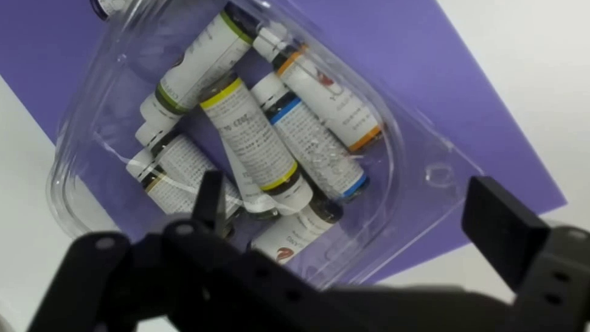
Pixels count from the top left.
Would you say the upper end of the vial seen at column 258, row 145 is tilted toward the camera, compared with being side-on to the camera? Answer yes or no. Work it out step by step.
Ends: upper column 215, row 82; lower column 301, row 209
Axis, lower to upper (right, down, forward): (-0.50, -0.77, -0.40)
Result: Yes.

